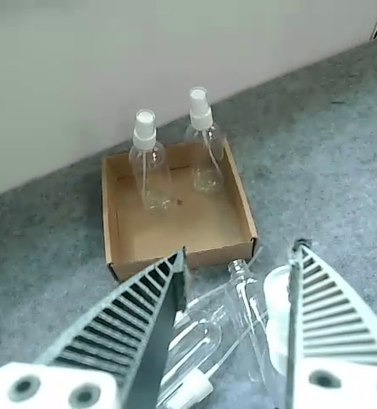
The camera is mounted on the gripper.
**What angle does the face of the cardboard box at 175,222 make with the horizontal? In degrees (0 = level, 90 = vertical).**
1°

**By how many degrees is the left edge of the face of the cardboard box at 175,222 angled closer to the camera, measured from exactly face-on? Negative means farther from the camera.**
-8

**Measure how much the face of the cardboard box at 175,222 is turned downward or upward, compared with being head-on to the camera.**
Up by 31°

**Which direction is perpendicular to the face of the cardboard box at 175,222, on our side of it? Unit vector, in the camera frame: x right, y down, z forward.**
[-0.09, -0.55, -0.83]

